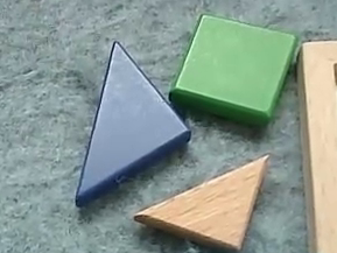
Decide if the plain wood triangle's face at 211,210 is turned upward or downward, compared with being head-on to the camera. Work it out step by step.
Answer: Normal (right, down, forward): x=0.05, y=-0.46, z=-0.89
Result: upward
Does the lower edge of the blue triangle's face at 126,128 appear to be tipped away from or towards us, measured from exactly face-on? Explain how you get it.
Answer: Normal (right, down, forward): x=0.06, y=-0.46, z=-0.89
Result: towards us
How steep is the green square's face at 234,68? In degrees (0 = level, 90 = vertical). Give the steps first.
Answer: Normal (right, down, forward): x=0.04, y=-0.45, z=-0.89
Up: x=0.03, y=-0.46, z=-0.89
Result: 1°
